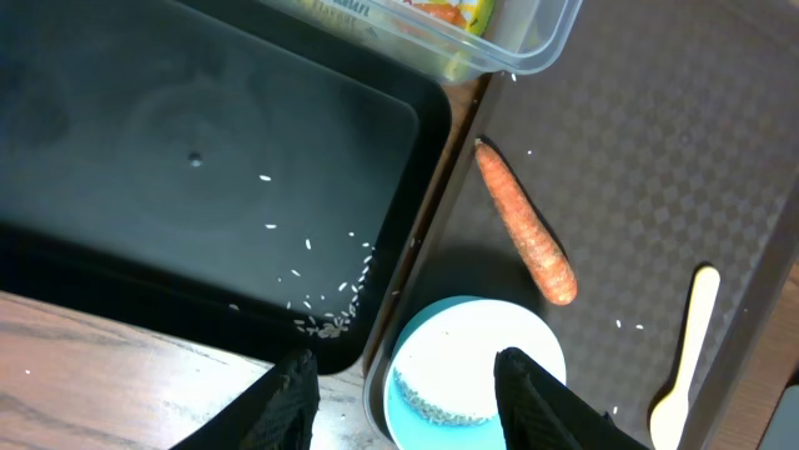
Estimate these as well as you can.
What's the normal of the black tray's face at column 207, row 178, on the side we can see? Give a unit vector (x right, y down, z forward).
[0.18, 0.14, -0.97]
